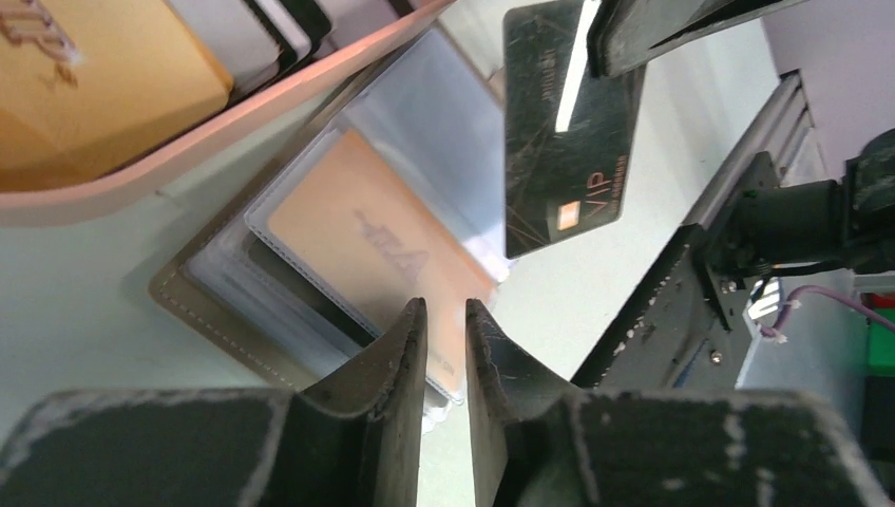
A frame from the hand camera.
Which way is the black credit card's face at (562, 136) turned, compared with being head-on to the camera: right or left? Right.
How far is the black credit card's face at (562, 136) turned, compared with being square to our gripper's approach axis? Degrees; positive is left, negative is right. -26
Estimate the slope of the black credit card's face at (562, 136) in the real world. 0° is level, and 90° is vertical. 40 degrees.
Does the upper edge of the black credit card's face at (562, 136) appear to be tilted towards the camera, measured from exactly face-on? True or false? True.
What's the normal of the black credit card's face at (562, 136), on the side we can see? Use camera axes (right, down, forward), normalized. (0.42, 0.54, -0.73)
